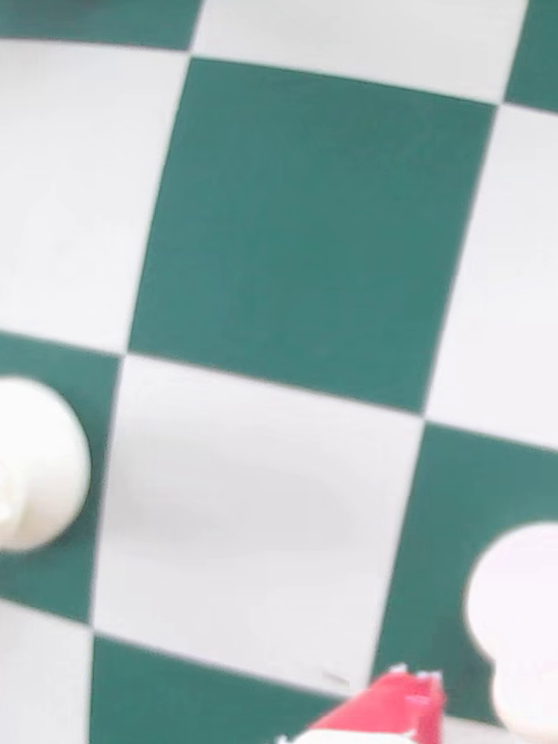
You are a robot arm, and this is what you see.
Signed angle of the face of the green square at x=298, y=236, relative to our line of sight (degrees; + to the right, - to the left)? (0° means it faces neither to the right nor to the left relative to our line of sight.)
-13
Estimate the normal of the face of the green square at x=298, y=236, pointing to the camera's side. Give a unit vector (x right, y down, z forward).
(-0.23, 0.16, -0.96)
